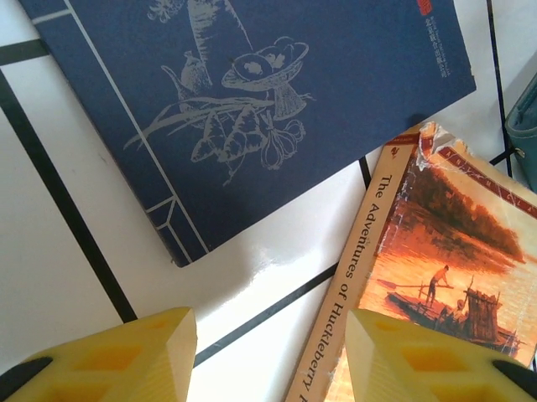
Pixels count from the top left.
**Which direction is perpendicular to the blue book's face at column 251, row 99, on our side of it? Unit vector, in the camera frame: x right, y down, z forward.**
(0.43, 0.14, -0.89)

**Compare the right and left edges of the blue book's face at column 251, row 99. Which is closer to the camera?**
the left edge

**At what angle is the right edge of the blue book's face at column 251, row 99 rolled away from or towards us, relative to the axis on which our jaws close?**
25° away from us

